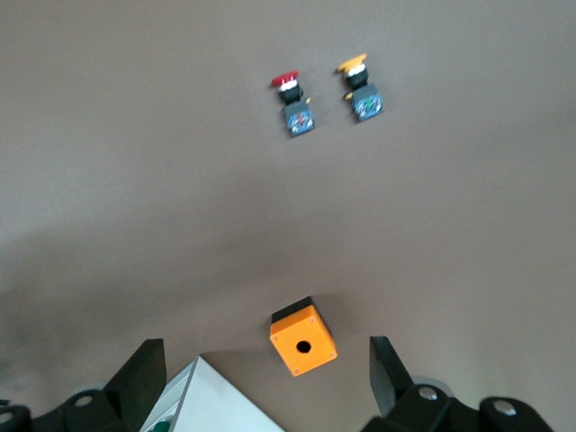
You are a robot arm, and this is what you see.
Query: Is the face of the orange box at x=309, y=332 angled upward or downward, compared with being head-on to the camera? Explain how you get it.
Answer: Normal (right, down, forward): x=0.00, y=0.24, z=-0.97
Result: down
